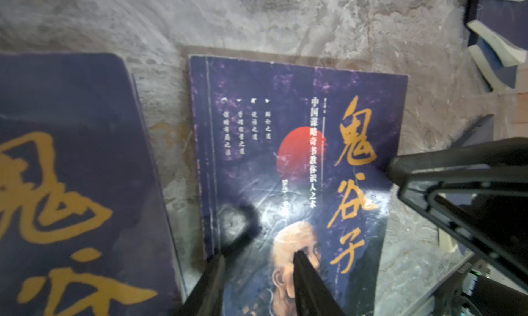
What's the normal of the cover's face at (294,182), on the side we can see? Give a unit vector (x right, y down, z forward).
[0.44, 0.15, -0.89]
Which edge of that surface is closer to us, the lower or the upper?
the upper edge
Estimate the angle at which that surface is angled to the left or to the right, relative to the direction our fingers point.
to the right by 26 degrees
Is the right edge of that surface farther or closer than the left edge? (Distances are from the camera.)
farther
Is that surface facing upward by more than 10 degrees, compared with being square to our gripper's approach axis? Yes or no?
yes
